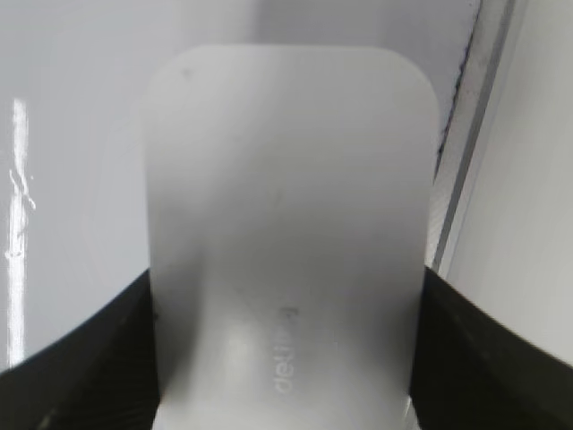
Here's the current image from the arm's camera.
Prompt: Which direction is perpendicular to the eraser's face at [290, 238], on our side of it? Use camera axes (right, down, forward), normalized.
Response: [-0.01, 0.25, -0.97]

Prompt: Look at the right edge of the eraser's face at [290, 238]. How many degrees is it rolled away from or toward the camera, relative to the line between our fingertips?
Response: 2° toward

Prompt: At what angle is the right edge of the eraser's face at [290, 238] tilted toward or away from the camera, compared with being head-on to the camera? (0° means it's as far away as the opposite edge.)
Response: 0°

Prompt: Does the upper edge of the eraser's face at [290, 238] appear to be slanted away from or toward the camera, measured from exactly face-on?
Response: toward

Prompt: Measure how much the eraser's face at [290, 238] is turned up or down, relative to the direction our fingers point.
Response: 12° up

